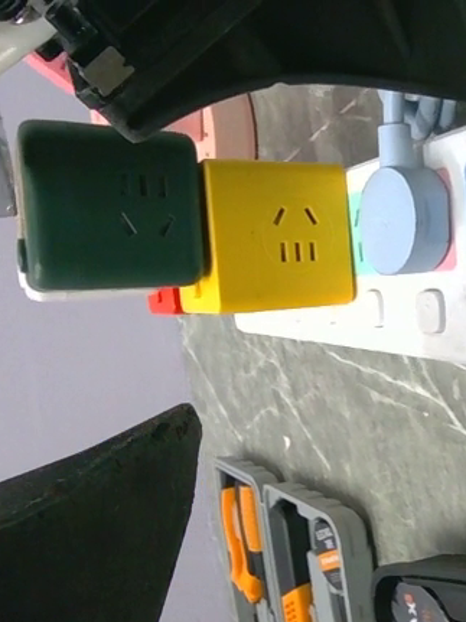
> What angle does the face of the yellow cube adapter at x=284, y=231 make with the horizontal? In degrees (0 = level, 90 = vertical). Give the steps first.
Normal (right, down, forward): [0.40, 0.06, -0.91]
Up: [-0.94, 0.13, -0.30]
Result: 84°
